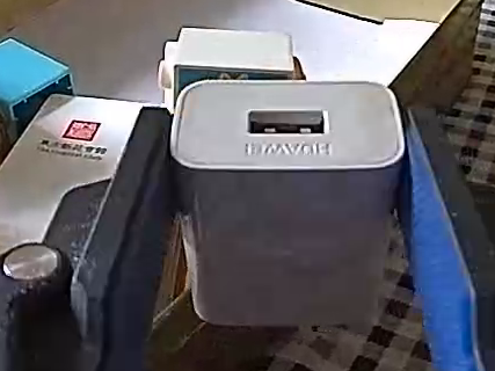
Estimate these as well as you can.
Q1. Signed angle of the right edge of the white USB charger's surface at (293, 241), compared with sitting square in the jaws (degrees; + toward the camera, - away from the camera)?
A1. 0

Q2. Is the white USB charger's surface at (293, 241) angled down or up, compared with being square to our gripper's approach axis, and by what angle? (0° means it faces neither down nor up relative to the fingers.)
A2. down by 11 degrees

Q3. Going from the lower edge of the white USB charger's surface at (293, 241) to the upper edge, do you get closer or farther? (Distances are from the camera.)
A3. closer

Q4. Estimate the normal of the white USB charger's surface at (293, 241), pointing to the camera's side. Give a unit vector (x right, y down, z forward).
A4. [-0.03, 0.72, -0.70]

